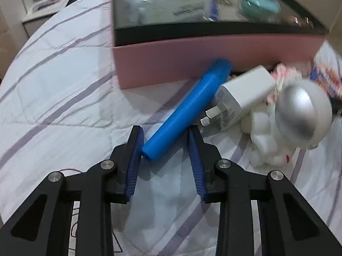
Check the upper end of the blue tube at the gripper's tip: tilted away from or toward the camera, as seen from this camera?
away from the camera
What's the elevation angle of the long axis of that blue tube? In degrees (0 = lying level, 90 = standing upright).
6 degrees
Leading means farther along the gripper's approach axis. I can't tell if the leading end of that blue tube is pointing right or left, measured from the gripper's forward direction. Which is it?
right
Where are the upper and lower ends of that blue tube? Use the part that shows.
[228, 60] and [146, 158]
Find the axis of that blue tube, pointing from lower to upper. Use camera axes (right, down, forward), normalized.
(0.62, -0.72, 0.31)
